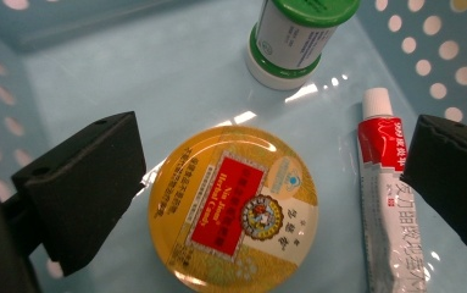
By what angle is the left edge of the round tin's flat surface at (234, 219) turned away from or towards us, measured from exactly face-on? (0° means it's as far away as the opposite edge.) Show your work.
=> Normal (right, down, forward): x=0.06, y=-0.22, z=-0.97
Result: 4 degrees towards
